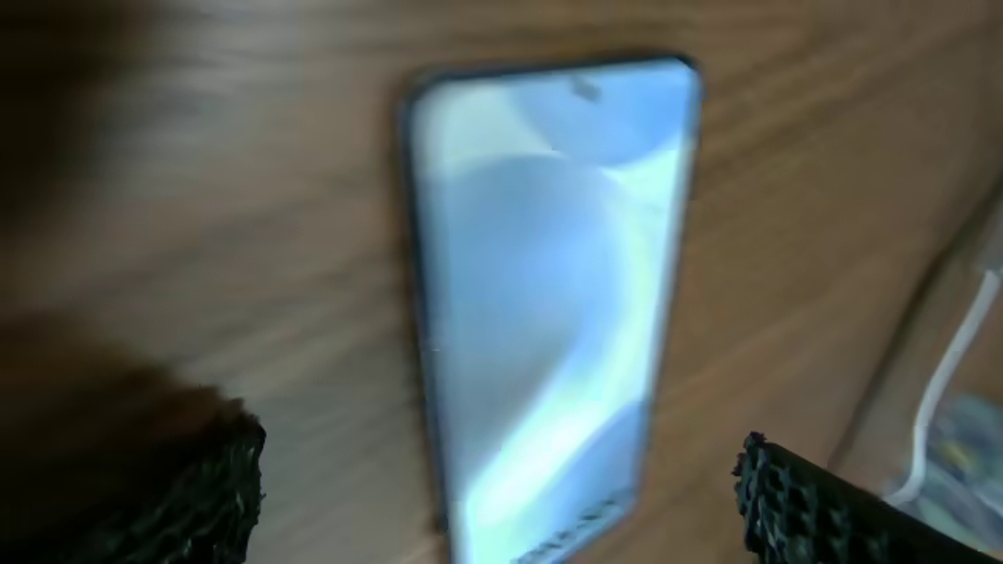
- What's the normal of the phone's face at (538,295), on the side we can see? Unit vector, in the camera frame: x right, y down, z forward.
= (0.56, 0.39, -0.73)
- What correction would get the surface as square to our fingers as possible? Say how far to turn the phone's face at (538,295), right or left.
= turn it 35° left
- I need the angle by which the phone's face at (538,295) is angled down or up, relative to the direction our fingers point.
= 2° down
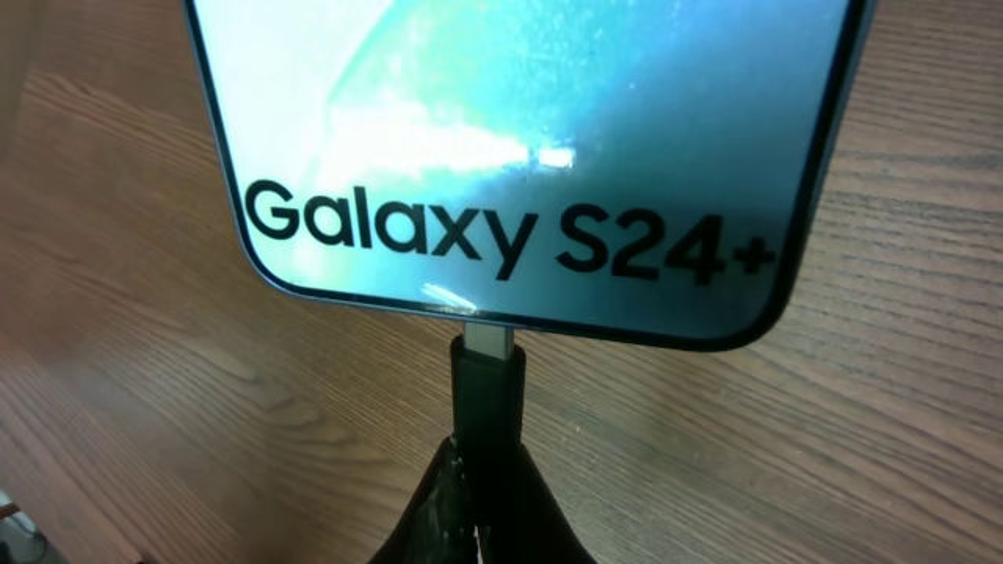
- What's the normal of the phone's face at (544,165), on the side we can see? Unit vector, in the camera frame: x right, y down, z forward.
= (-0.22, 0.39, -0.90)
